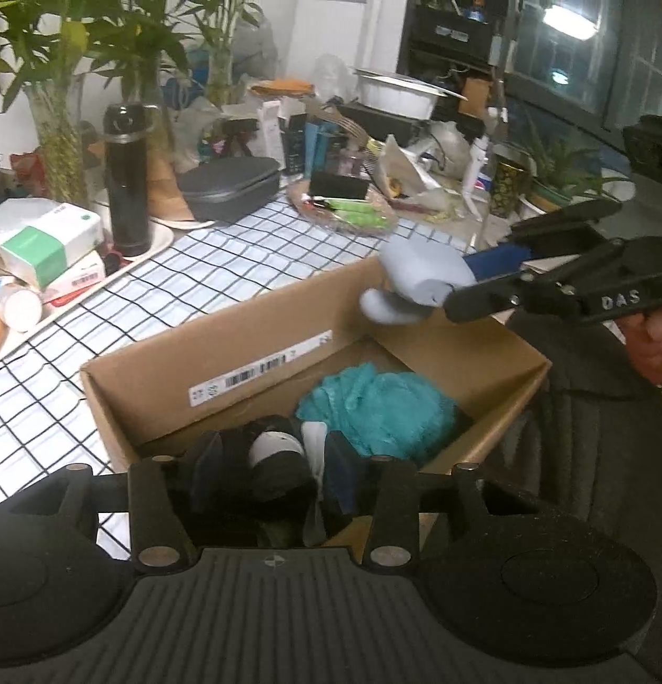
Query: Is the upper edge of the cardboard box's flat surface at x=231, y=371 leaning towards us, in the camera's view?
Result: Yep
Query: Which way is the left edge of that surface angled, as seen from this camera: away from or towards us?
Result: Towards us
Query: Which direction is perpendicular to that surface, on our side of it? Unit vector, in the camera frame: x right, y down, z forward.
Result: (0.68, 0.48, -0.56)
